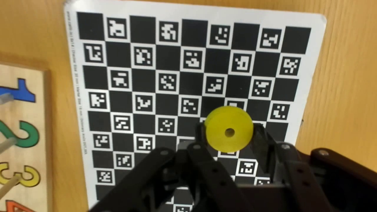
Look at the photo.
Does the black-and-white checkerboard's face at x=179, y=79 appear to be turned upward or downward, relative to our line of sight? downward
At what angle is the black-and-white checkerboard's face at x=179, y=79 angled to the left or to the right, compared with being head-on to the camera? 3 degrees to the left
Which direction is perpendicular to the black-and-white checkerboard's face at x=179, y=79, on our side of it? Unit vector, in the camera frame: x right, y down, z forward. (-0.01, 0.34, -0.94)
